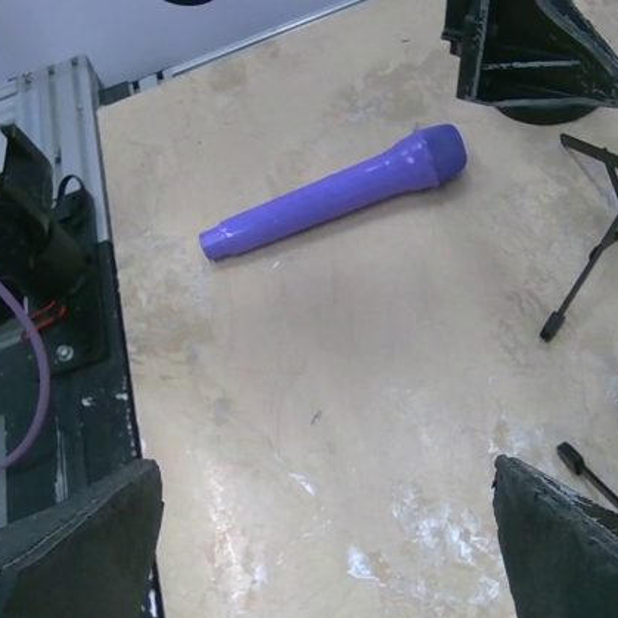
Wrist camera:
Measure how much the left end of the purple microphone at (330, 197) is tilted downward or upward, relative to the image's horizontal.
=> 22 deg down.
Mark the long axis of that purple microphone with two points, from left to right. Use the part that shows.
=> (203, 250) and (462, 143)
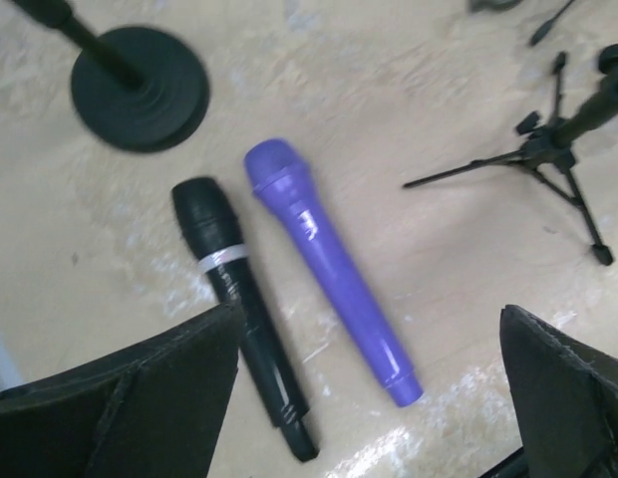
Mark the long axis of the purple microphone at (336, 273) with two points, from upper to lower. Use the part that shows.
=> (260, 143) and (413, 402)
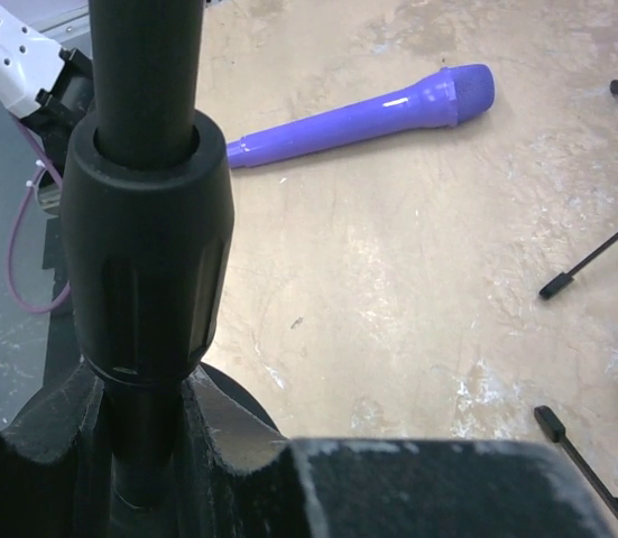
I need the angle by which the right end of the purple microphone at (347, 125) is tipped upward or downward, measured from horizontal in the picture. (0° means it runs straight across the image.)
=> 15 deg up.
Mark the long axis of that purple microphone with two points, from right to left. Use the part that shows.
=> (494, 87) and (227, 157)
